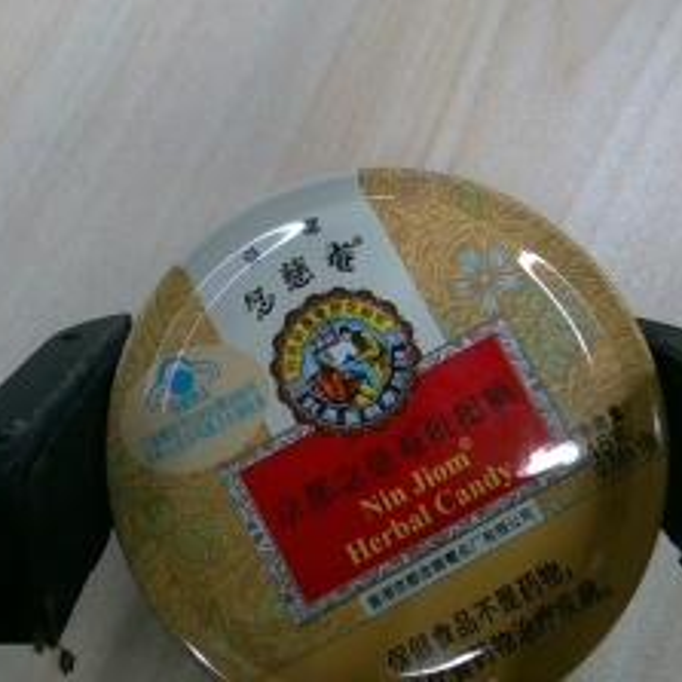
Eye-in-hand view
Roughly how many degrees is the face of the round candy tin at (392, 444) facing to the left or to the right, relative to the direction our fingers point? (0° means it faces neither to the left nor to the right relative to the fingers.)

0°

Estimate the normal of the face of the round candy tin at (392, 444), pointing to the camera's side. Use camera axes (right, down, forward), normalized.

x=0.05, y=-0.06, z=-1.00

